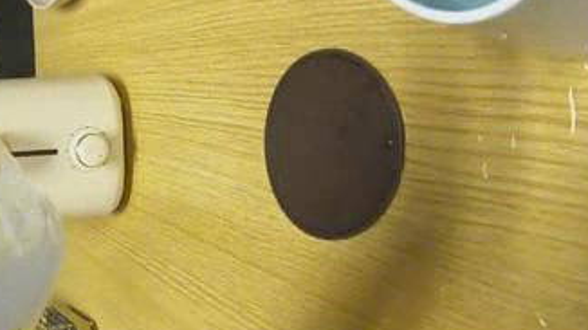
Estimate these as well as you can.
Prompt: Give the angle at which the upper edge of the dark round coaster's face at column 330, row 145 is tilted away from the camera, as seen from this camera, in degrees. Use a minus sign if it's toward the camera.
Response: -1

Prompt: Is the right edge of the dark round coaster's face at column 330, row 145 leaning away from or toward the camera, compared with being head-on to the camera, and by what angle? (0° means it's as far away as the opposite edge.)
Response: 39° toward.

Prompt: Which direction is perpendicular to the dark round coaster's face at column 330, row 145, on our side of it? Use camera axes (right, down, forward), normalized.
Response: (-0.68, 0.03, -0.73)

